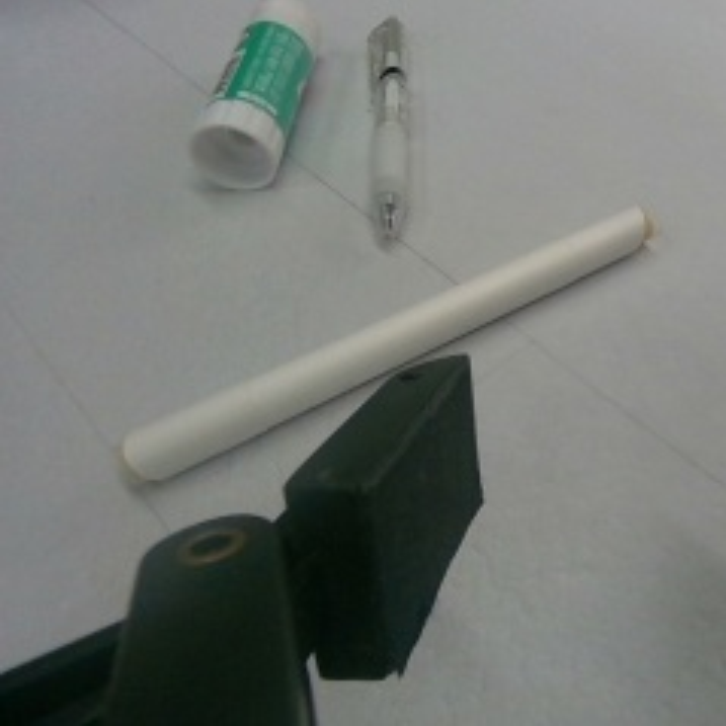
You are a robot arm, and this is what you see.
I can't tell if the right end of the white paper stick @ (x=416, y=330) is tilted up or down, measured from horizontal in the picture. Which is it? Up
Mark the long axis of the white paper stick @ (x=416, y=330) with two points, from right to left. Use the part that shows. (x=649, y=222) and (x=127, y=464)
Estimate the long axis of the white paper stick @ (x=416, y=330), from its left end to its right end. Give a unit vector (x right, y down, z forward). (0.89, -0.45, 0.07)
